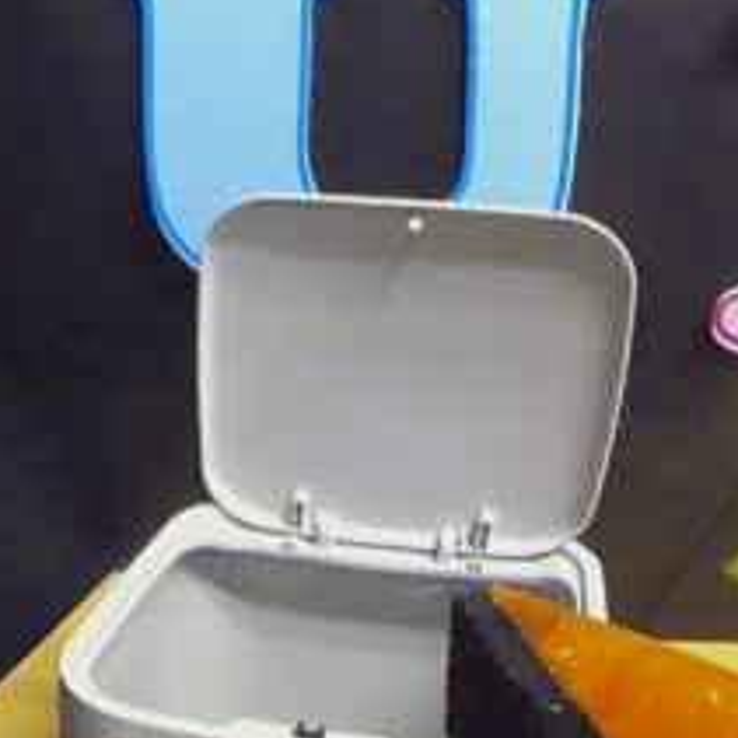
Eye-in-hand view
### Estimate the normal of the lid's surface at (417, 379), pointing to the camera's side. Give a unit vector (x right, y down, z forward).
x=-0.21, y=0.48, z=-0.85

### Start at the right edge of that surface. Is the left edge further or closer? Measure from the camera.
further

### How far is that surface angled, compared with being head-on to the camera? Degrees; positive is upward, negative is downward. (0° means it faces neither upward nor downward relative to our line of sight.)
-30

